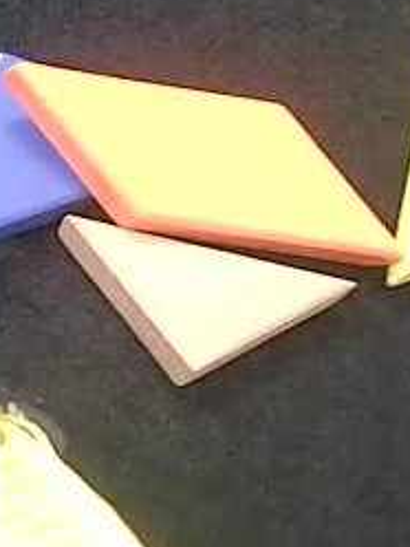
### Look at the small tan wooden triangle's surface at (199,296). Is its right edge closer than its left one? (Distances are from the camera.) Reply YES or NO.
NO

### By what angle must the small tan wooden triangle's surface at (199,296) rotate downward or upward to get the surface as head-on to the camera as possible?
turn it 24° down

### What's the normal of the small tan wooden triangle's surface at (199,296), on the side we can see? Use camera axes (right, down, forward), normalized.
[0.34, -0.40, -0.85]

